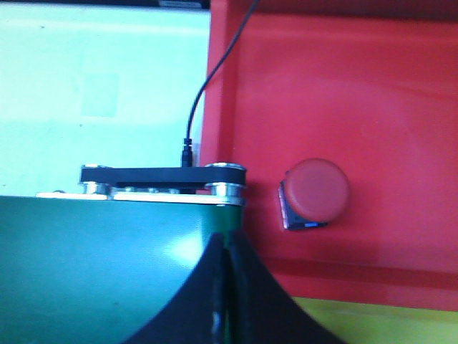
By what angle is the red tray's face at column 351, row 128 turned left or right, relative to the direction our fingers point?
1 degree left
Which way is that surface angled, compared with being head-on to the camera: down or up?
Up
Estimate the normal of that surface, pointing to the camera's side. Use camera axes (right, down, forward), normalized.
x=-0.03, y=-0.20, z=-0.98
